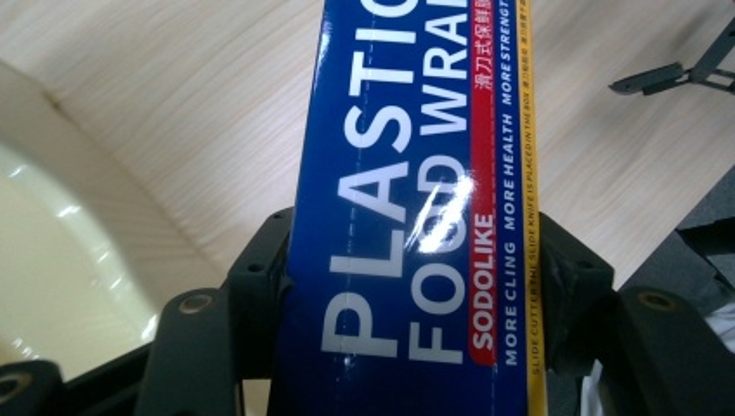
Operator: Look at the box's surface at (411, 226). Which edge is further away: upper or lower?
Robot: Upper
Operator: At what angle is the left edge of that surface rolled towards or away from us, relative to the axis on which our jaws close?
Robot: Away by 1 deg
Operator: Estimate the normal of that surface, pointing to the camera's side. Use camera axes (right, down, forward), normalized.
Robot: [-0.02, -0.26, -0.96]
